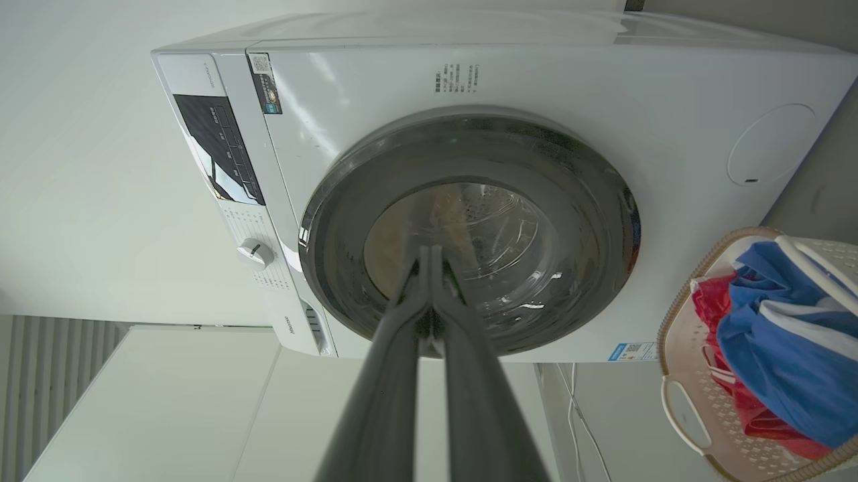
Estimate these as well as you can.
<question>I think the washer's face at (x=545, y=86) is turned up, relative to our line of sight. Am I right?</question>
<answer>No</answer>
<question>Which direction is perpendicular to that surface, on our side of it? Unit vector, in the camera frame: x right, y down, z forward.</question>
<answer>(-0.02, 0.64, -0.77)</answer>
